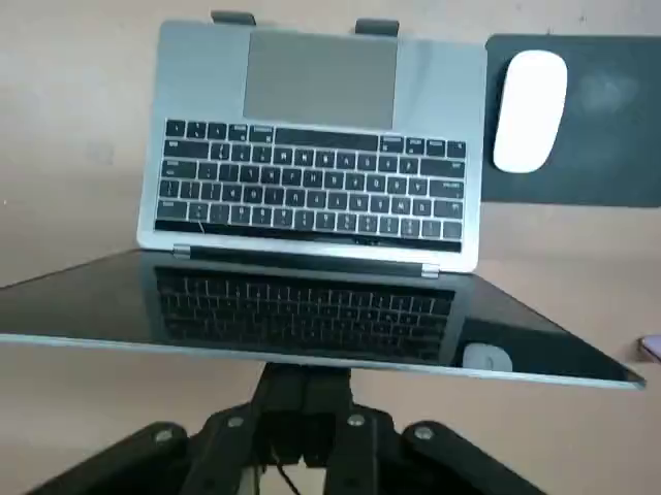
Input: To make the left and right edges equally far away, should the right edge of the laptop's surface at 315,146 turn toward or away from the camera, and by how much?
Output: Turn it 3° away from the camera
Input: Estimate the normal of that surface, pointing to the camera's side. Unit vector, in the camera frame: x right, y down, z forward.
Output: (-0.02, -0.04, -1.00)
